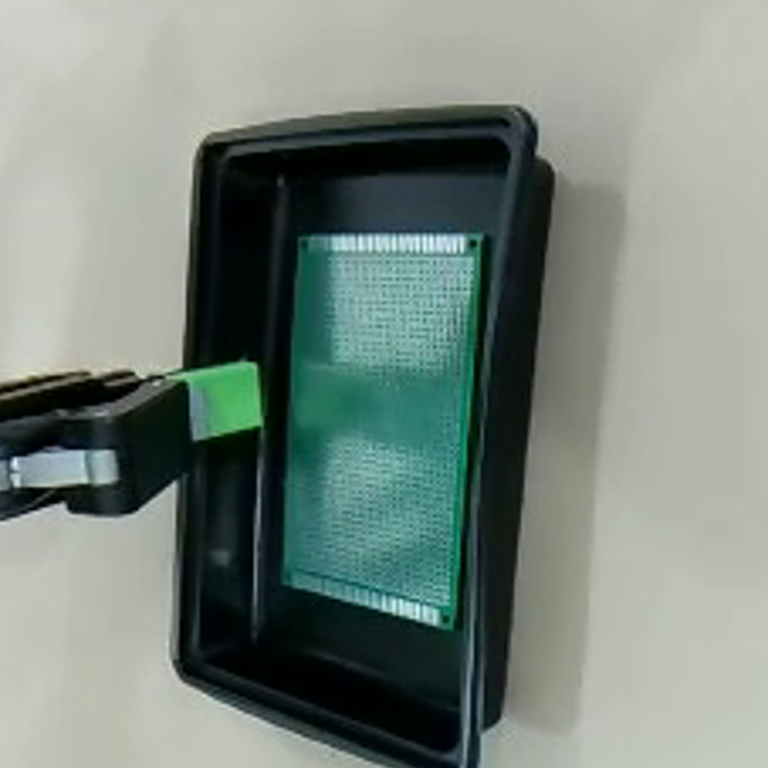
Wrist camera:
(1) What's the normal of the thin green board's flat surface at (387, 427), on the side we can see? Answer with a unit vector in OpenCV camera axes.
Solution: x=-0.71, y=0.01, z=-0.70
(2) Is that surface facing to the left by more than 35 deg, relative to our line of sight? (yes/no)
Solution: Yes.
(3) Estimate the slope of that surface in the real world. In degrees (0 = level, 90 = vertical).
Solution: 0 deg.
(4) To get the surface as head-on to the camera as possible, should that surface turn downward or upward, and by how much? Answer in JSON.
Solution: {"turn": "up", "degrees": 3}
